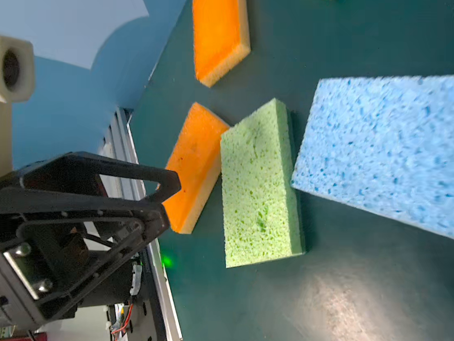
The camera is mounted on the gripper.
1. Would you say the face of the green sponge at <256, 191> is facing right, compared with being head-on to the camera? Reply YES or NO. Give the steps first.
Normal (right, down, forward): (-0.77, -0.22, -0.60)
Result: NO
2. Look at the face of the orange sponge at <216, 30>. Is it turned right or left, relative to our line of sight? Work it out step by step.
Normal (right, down, forward): (-0.73, -0.23, -0.65)
Result: left
